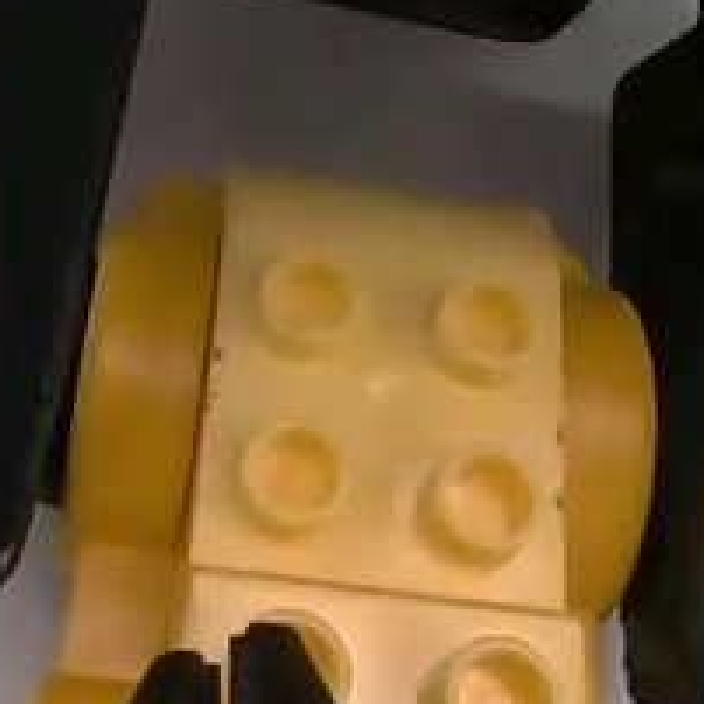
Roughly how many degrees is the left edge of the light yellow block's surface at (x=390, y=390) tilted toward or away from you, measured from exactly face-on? Toward by 13 degrees.
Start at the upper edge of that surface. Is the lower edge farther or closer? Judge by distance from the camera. Closer.
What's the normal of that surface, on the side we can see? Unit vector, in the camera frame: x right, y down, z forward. [0.19, -0.35, -0.92]
